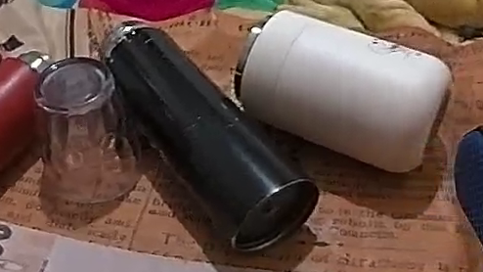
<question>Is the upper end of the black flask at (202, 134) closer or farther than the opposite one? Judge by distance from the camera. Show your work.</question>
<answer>Ends: upper (113, 31); lower (293, 234)
Axis, lower to upper (right, down, forward): (-0.57, -0.60, 0.56)
Result: farther</answer>
